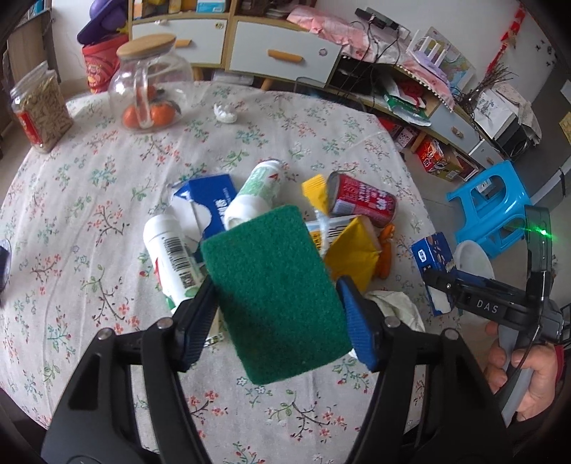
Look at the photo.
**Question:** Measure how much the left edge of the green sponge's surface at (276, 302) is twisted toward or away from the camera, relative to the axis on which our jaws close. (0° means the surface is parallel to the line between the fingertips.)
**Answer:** 4 deg away

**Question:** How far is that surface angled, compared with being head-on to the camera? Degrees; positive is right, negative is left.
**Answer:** -3

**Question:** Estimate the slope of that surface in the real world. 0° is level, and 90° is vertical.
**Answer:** 20 deg

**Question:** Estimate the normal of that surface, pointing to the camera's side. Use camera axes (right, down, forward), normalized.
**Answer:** x=-0.02, y=-0.29, z=-0.96

